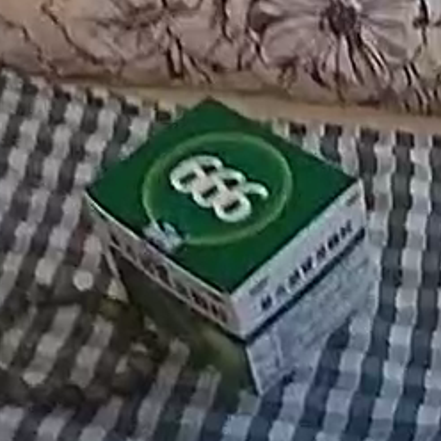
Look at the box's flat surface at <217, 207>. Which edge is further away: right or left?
left

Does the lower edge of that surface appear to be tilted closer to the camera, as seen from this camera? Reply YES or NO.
YES

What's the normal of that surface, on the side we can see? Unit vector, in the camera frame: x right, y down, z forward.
(-0.16, -0.64, -0.76)

